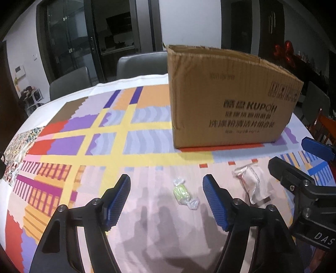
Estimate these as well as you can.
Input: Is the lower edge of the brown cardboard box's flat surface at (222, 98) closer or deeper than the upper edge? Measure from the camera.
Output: deeper
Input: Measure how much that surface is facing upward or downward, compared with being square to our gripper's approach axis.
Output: down by 32°
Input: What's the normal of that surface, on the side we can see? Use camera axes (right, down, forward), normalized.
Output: [0.01, 0.71, -0.71]
